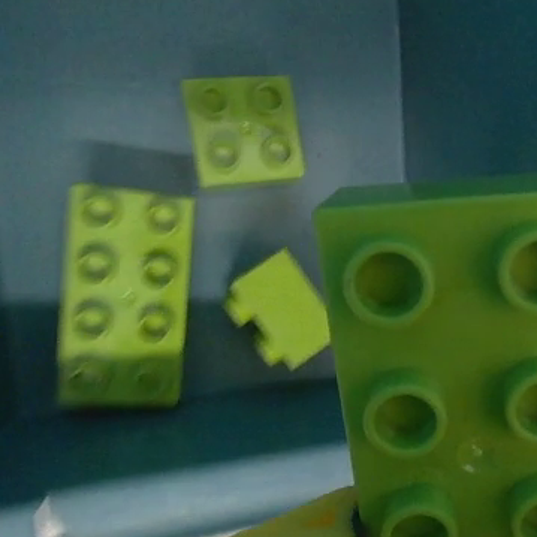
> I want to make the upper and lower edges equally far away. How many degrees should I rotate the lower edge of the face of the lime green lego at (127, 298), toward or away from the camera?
Turn it 4 degrees toward the camera.
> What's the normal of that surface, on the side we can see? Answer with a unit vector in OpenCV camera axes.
[0.09, 0.01, -1.00]
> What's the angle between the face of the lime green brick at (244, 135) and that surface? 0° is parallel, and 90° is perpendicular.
3 degrees.
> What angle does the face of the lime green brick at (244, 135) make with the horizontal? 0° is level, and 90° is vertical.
3 degrees.
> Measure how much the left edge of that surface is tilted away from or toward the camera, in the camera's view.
2 degrees toward.
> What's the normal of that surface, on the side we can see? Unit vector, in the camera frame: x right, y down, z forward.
[0.06, 0.06, -1.00]
